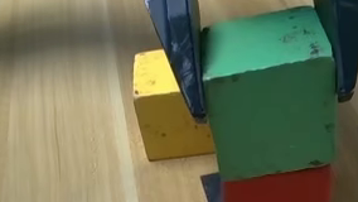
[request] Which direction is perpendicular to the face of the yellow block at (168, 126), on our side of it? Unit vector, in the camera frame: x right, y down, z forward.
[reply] x=0.04, y=0.54, z=-0.84
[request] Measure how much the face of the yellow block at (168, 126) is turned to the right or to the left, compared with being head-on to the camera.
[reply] To the right by 2 degrees.
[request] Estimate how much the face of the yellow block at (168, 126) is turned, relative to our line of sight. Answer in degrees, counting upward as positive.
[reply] -35
